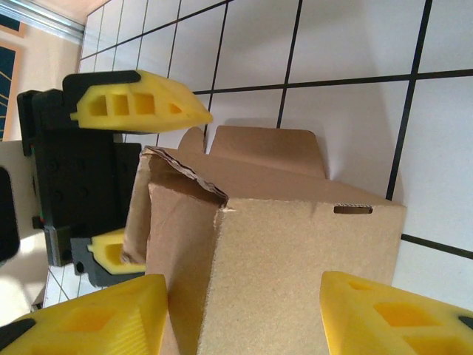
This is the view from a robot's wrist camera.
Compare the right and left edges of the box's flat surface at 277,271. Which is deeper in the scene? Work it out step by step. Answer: Normal (right, down, forward): x=0.68, y=0.14, z=-0.72
Result: right
